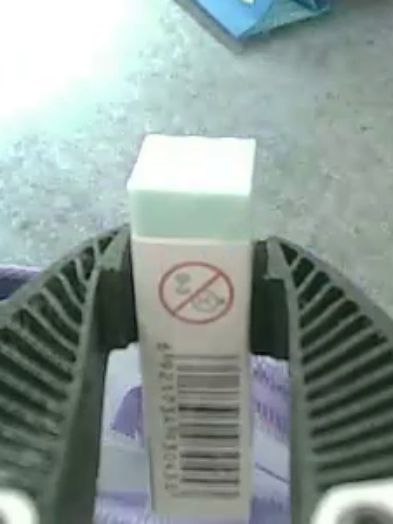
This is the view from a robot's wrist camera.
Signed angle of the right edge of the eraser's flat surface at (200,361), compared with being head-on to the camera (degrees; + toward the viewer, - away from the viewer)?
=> 6
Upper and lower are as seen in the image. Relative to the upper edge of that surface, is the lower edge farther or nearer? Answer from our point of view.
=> farther
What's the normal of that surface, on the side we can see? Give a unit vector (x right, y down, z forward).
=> x=-0.09, y=0.62, z=-0.78
